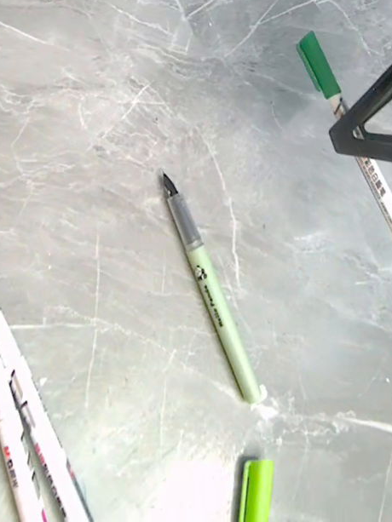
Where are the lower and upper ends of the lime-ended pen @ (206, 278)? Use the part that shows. (254, 403) and (164, 171)
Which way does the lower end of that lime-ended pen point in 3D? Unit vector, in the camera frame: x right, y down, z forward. (0.40, 0.91, 0.11)
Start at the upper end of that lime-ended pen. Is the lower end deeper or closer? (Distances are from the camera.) deeper
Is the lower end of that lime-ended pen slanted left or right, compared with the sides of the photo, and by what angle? 21 degrees right
